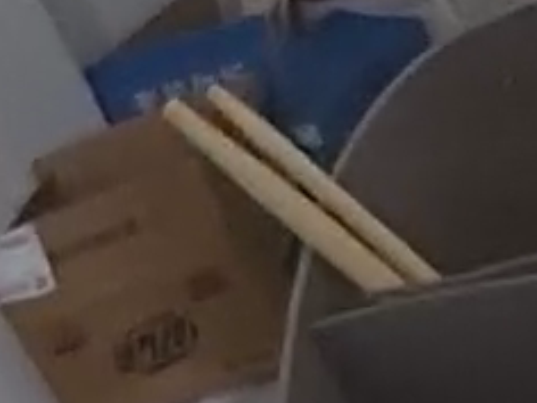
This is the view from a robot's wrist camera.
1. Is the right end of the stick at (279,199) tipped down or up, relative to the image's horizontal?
Down
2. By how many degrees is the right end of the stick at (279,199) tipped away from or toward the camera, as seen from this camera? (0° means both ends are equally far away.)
Toward by 4 deg
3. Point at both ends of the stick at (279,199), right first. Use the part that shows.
(395,293) and (165,105)
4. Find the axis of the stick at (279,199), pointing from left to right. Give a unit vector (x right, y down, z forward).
[0.78, 0.63, -0.07]
